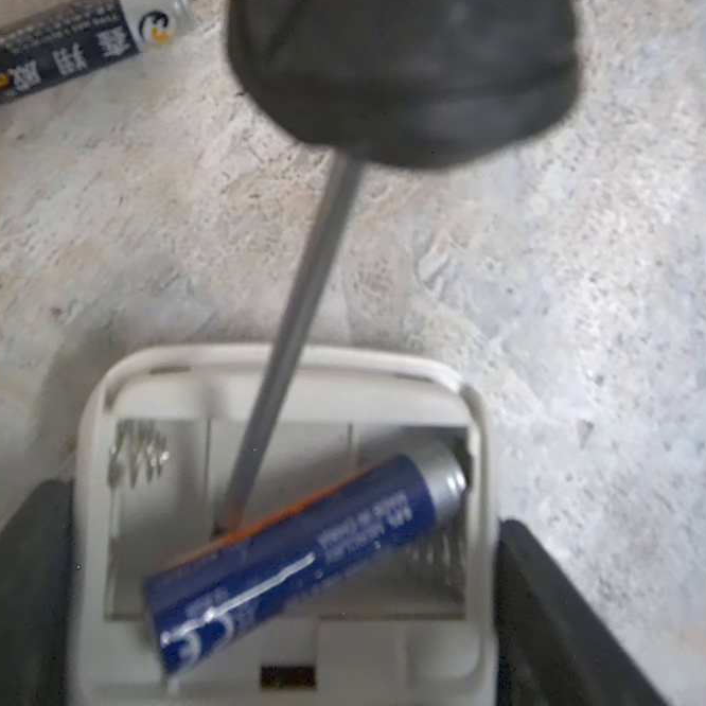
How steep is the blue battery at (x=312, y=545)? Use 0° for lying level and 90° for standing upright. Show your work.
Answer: Ends: right (x=461, y=465); left (x=152, y=630)
Axis, left to right (right, down, forward): x=0.88, y=-0.38, z=0.28
Up: x=0.12, y=0.20, z=-0.97
Result: 14 degrees.
